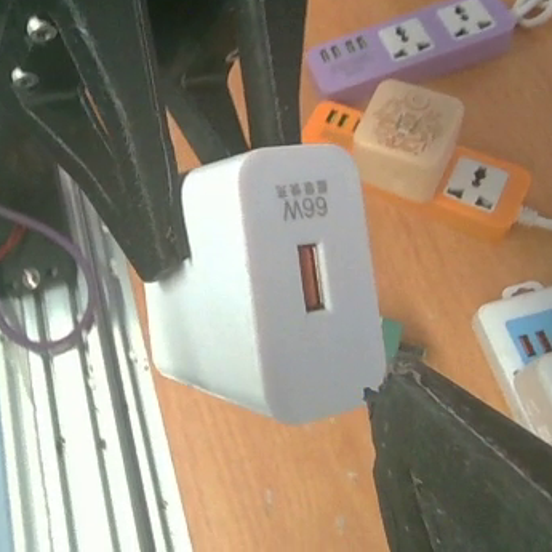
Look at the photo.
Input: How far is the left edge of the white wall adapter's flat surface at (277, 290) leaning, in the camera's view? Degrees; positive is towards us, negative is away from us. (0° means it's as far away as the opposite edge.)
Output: 33
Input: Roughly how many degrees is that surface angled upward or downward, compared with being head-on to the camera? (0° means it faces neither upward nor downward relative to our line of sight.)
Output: downward by 2°
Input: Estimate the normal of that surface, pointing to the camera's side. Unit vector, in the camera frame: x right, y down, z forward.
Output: [0.54, 0.01, -0.84]
